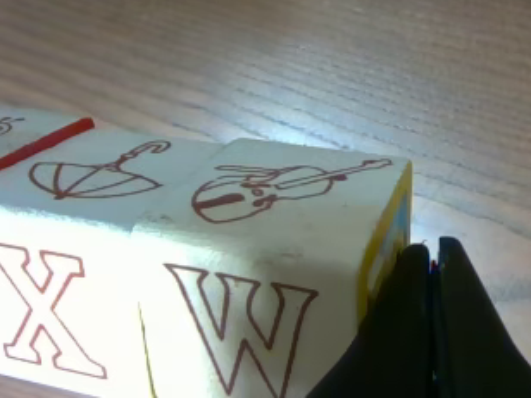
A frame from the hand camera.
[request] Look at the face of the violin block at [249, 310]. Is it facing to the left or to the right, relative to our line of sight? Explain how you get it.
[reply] Normal (right, down, forward): [-0.41, 0.45, -0.79]
Result: to the left
